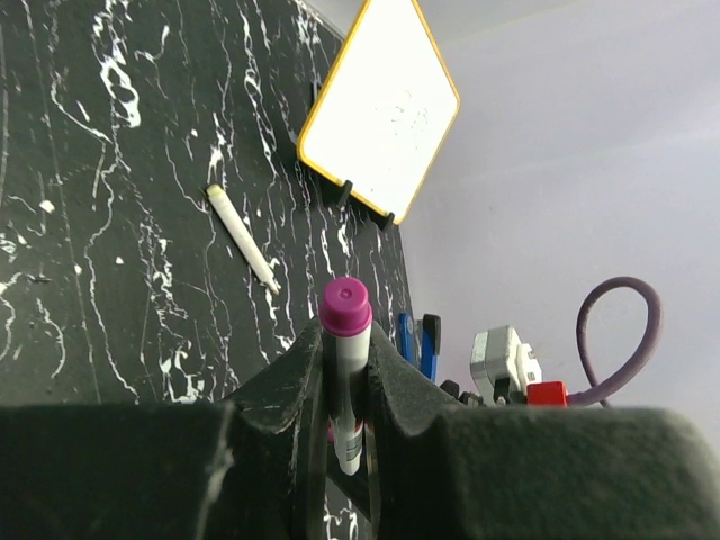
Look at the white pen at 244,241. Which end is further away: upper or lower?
the lower end
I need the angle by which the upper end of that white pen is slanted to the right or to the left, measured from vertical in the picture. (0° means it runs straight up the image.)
to the left by 31°
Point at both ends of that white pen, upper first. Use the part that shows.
210,185 and 277,294
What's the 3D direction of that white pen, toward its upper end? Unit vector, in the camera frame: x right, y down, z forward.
[-0.34, -0.76, -0.55]
